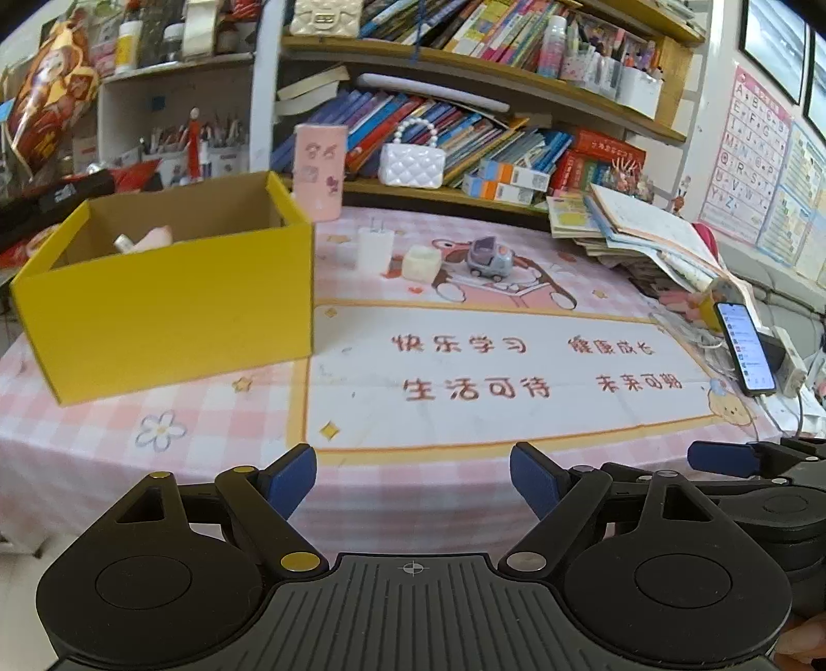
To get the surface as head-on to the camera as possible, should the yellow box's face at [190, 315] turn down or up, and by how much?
Turn it up by 32°
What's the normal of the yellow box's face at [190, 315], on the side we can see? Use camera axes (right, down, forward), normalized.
(0.47, 0.58, -0.67)
